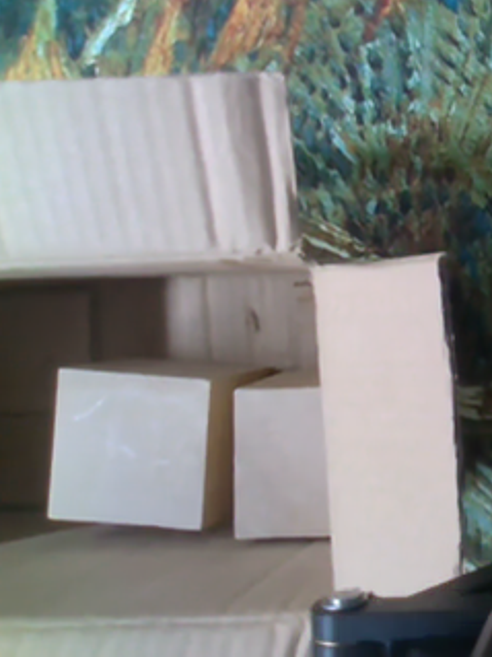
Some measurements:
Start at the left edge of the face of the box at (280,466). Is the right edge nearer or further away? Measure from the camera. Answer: nearer
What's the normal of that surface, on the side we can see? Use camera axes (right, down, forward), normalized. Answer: x=-0.42, y=0.03, z=-0.91
